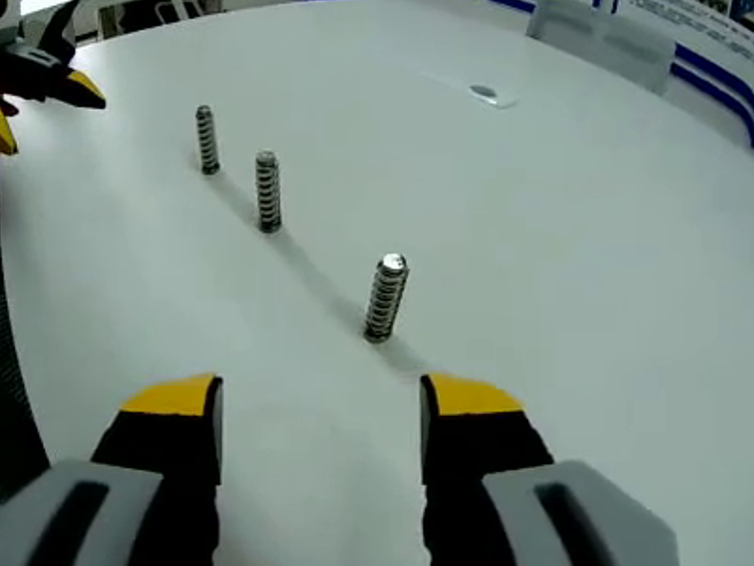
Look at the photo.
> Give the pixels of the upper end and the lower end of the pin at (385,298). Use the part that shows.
(396,254) and (374,342)
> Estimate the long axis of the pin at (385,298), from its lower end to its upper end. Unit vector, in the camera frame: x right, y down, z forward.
[0.13, -0.66, -0.74]
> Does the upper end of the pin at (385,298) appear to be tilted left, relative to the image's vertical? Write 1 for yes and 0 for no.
0
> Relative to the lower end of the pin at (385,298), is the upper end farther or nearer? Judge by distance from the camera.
nearer
